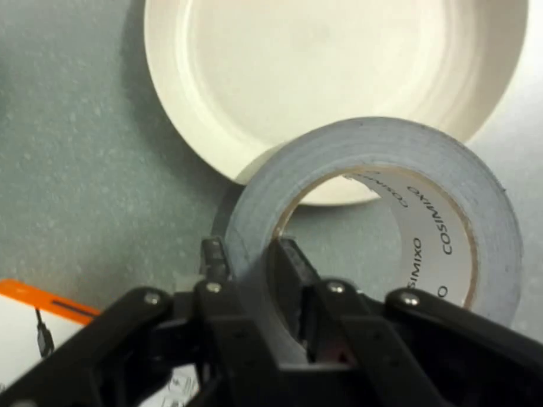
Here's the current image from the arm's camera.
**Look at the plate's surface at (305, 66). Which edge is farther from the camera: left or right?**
Right

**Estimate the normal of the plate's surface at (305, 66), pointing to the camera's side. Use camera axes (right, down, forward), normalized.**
[0.10, -0.01, -0.99]

